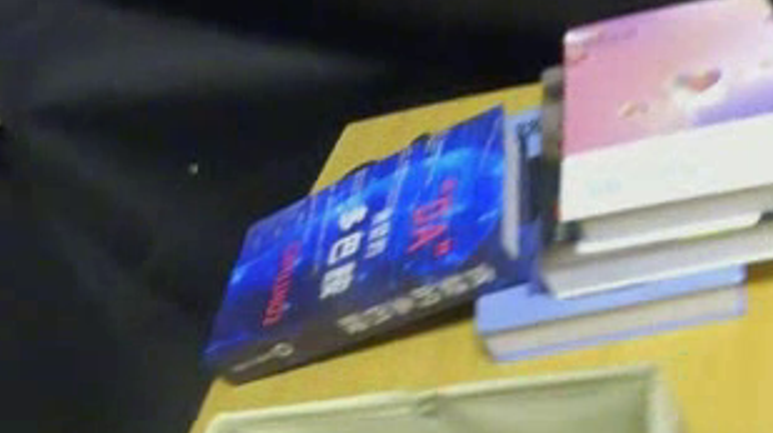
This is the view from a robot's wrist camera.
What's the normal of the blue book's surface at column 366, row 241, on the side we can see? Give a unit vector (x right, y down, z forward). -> [-0.60, -0.63, -0.49]
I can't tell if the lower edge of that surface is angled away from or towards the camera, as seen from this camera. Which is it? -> Towards
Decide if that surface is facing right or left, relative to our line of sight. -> Left
